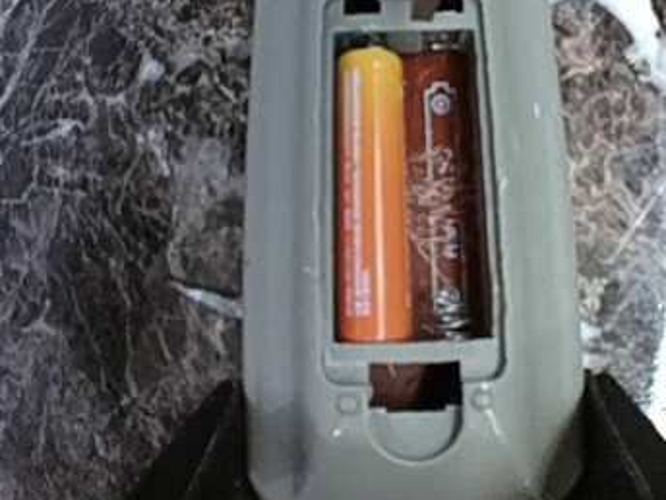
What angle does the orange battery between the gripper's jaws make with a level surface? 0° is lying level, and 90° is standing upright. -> 2 deg.
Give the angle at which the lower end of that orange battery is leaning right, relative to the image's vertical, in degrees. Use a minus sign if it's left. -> 1
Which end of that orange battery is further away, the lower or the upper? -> The upper end.
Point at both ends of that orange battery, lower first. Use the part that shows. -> (374, 341) and (370, 47)
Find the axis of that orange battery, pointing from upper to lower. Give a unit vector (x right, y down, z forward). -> (0.00, 1.00, -0.07)
